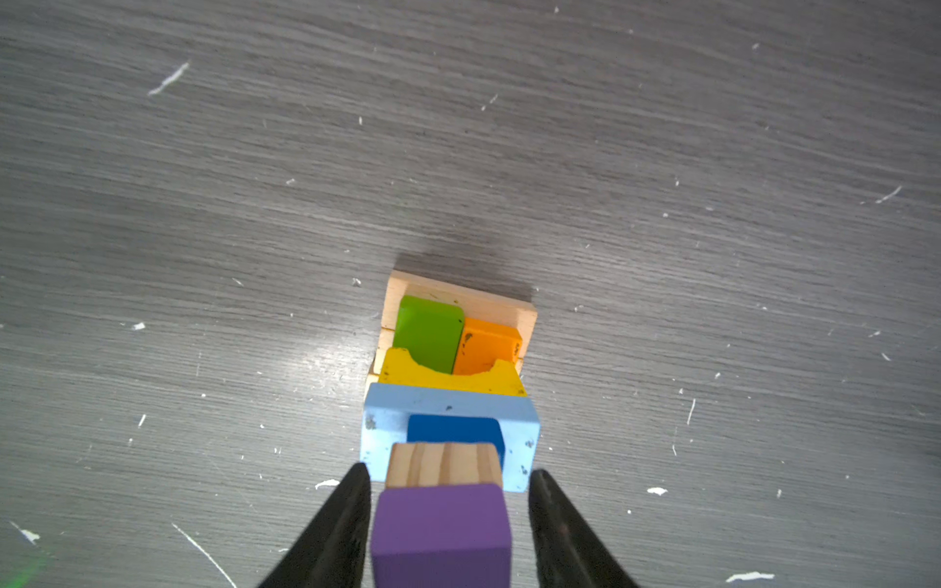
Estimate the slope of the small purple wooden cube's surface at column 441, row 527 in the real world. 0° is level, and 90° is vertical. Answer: 88°
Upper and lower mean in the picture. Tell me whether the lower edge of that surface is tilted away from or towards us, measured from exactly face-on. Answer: towards us
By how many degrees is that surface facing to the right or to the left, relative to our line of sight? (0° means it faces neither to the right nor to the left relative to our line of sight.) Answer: 2° to the right
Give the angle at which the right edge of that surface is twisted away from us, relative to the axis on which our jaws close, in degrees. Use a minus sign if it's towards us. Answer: 2
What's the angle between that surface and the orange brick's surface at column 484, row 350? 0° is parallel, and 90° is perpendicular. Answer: 80°
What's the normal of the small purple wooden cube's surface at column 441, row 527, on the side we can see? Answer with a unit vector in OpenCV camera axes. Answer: [0.06, -0.94, -0.33]
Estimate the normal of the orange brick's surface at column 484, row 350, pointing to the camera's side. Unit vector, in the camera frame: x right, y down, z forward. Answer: [0.10, 0.17, -0.98]
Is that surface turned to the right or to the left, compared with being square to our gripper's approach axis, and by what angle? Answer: 2° to the right
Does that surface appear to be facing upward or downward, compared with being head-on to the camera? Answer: downward
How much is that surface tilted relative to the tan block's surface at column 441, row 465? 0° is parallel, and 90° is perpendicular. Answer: 86°
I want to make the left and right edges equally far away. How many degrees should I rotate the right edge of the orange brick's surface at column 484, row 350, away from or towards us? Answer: turn it 8° towards us
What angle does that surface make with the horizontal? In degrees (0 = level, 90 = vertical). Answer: 8°
